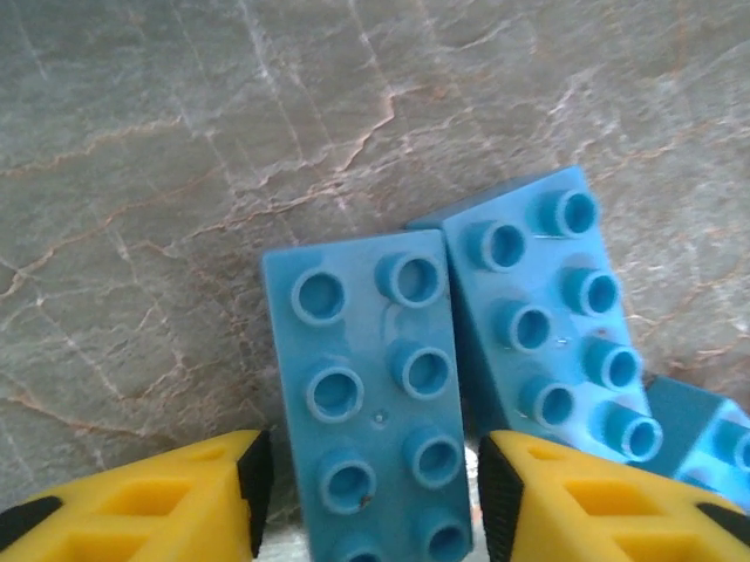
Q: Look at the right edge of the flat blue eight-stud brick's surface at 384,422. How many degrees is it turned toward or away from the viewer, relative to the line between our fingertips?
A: away by 18°
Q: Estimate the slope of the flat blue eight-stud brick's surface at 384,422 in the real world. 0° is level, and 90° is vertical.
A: 1°
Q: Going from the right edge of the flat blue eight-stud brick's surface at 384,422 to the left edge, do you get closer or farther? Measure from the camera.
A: closer
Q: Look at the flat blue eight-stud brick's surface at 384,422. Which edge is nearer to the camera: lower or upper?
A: upper
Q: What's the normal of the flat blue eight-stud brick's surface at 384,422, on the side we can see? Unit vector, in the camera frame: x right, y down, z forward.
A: [0.30, 0.08, -0.95]
